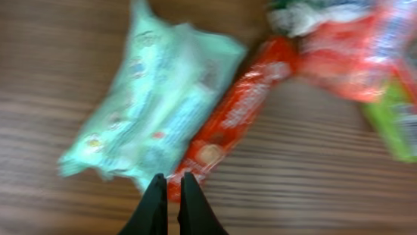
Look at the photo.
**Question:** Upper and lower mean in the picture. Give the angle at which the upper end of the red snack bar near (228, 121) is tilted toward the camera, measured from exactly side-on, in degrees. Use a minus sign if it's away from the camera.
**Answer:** 2

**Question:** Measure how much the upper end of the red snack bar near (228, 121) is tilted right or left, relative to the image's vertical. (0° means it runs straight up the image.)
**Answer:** 37 degrees right

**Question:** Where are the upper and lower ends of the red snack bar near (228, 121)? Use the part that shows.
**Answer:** (289, 41) and (169, 198)

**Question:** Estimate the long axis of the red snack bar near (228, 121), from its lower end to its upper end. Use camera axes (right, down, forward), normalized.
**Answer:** [0.60, -0.80, -0.07]

